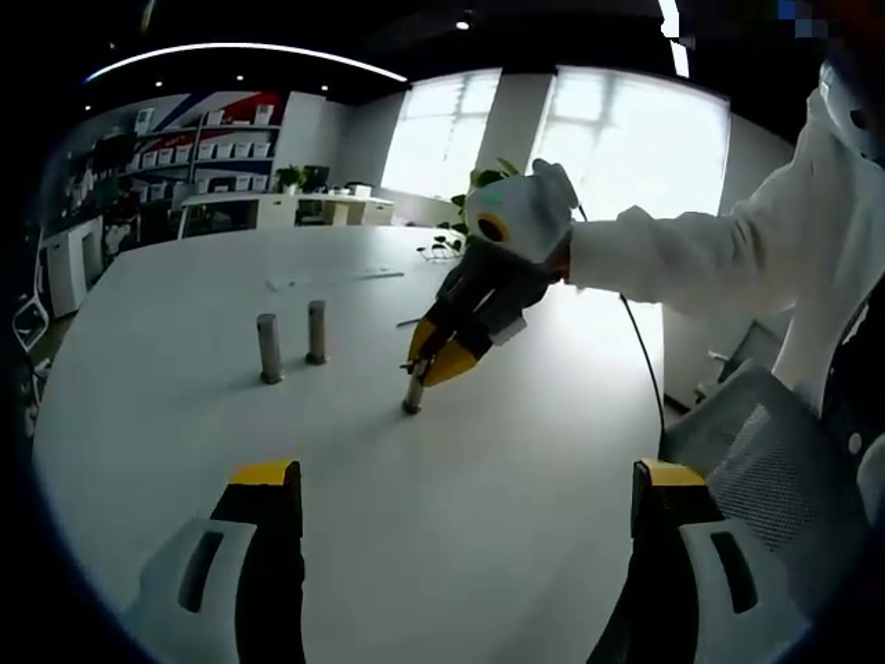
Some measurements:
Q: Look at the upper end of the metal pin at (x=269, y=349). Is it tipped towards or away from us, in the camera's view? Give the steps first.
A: Ends: upper (x=266, y=314); lower (x=273, y=383)
Axis, lower to upper (right, down, forward): (0.18, -0.89, -0.42)
Result: towards
